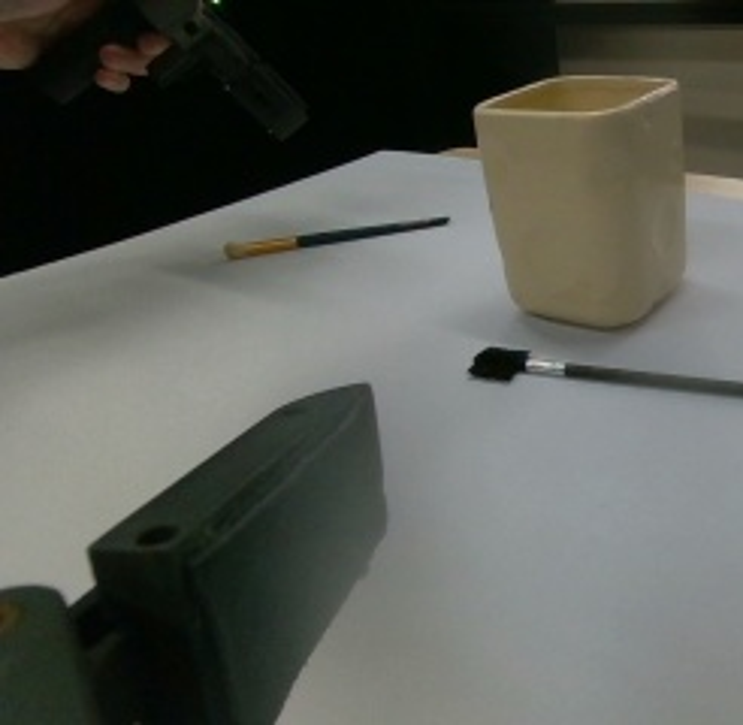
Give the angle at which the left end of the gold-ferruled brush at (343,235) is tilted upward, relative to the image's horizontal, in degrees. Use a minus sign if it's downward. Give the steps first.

Ends: left (226,253); right (448,219)
Result: -9

